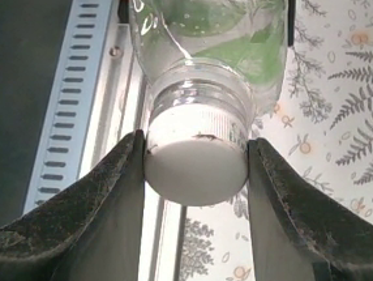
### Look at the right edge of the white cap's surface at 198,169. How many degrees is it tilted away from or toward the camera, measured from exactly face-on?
0 degrees

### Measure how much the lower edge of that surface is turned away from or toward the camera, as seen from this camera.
43 degrees away from the camera

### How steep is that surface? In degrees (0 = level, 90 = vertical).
58 degrees

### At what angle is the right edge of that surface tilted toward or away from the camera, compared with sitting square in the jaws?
0 degrees

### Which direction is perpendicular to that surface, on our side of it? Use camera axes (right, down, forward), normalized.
(-0.02, 0.64, -0.77)

